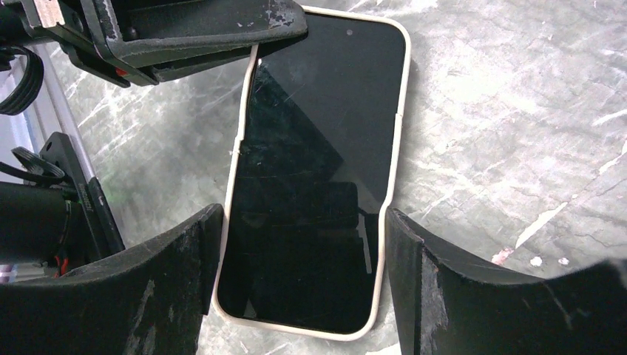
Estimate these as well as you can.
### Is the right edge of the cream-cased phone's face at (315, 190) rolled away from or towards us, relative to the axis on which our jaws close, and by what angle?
towards us by 5 degrees

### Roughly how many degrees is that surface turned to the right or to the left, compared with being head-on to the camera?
to the left by 6 degrees

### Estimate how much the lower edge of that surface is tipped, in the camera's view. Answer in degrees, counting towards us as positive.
3

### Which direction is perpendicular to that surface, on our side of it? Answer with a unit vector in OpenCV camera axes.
x=-0.11, y=-0.09, z=-0.99

